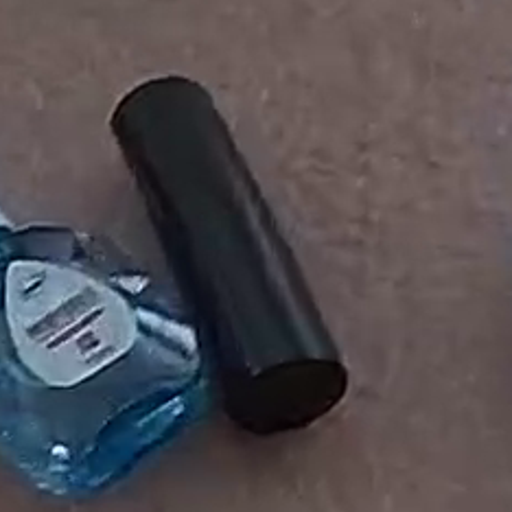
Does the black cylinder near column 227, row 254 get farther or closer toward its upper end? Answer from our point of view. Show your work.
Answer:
Ends: upper column 146, row 81; lower column 298, row 430
Axis, lower to upper (right, down, forward): x=-0.33, y=-0.76, z=0.56
Result: Farther
